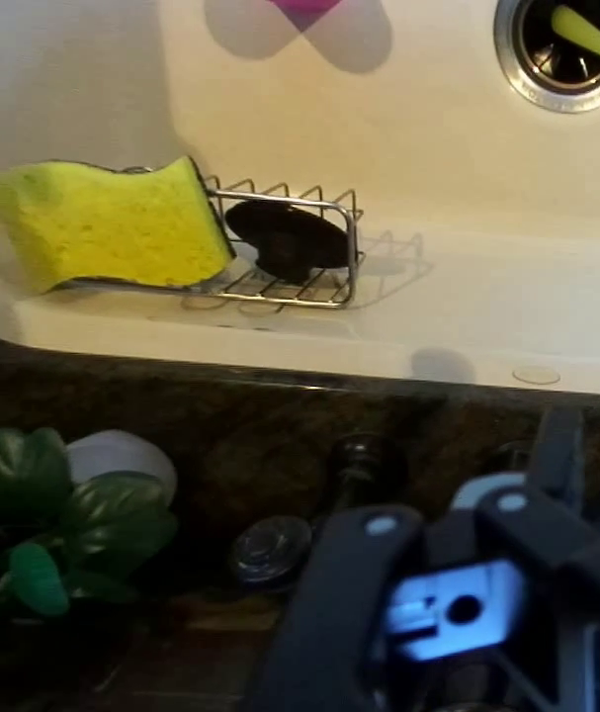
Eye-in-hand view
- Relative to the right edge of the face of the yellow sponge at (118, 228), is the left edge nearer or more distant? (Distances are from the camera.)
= More distant.
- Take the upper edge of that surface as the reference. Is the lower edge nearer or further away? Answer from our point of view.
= Further away.
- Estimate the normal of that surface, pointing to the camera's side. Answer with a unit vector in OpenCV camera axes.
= [-0.29, 0.41, -0.86]
